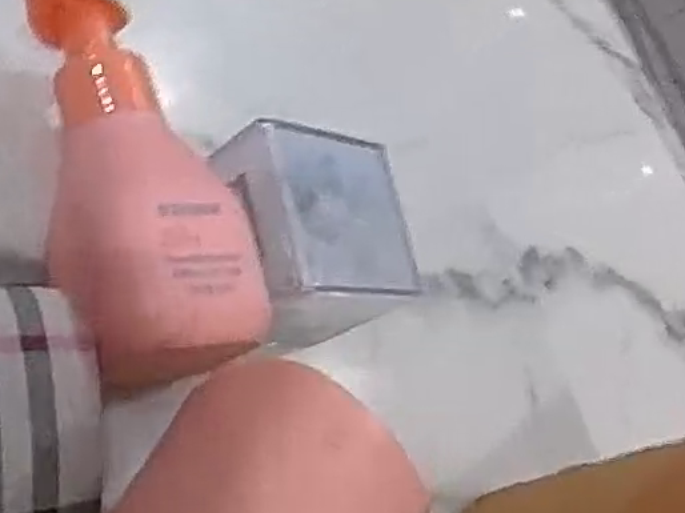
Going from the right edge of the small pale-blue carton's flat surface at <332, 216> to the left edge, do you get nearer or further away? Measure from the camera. Nearer.
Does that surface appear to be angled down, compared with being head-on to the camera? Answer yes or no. No.
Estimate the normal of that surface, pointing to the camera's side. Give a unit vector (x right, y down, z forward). [0.66, -0.35, -0.67]
